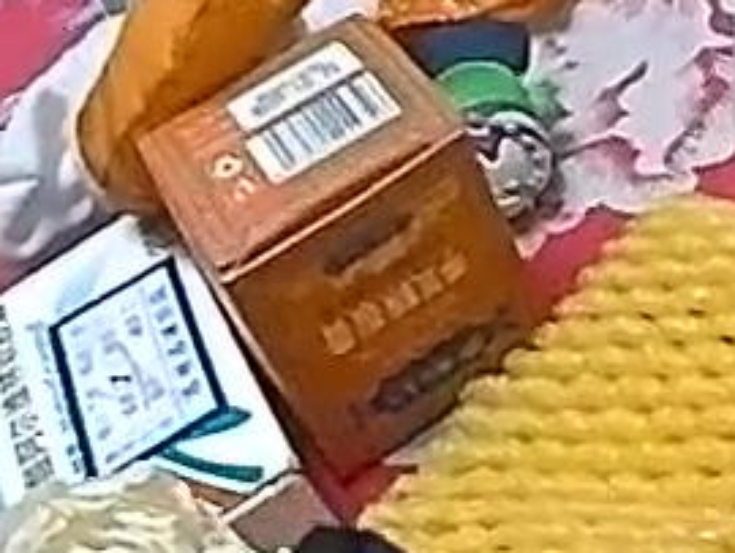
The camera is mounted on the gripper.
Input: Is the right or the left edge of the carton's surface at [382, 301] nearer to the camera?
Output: The left edge.
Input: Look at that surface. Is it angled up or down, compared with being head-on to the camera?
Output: Down.
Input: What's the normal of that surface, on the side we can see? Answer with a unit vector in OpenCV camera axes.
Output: (0.39, 0.49, -0.78)
